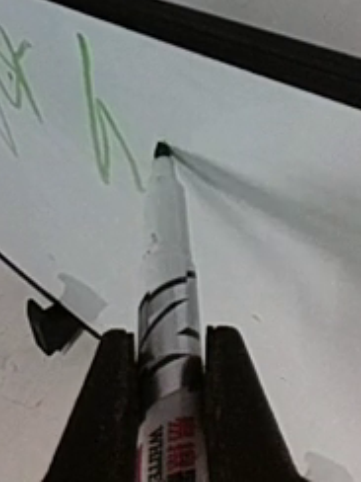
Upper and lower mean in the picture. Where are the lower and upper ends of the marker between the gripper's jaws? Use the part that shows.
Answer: (174,481) and (165,143)
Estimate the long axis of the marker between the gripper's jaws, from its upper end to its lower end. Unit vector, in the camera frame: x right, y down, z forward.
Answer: x=0.03, y=0.59, z=-0.81
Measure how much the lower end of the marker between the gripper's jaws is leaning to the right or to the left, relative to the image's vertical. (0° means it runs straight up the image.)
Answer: 1° to the right
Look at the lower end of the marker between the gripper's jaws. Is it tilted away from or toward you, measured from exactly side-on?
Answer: toward me
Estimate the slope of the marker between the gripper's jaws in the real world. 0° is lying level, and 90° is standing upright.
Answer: 26°
